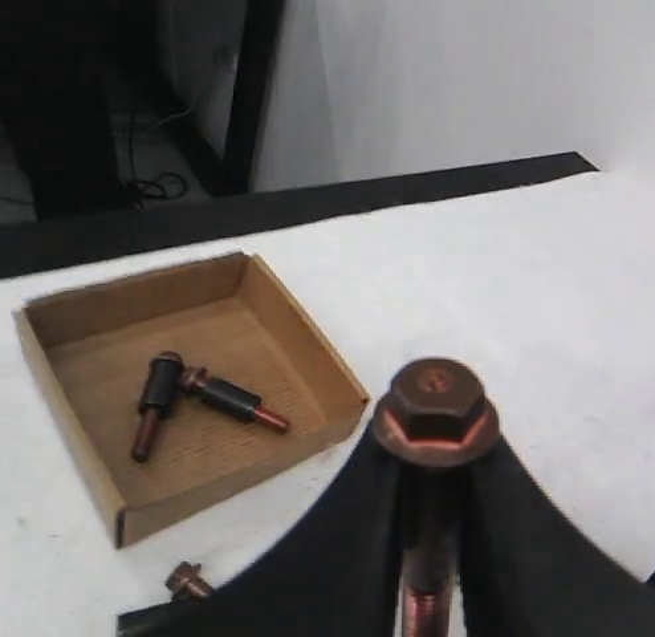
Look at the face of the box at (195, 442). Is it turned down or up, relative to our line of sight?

up

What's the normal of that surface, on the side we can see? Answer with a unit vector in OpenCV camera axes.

(0.20, -0.70, -0.68)

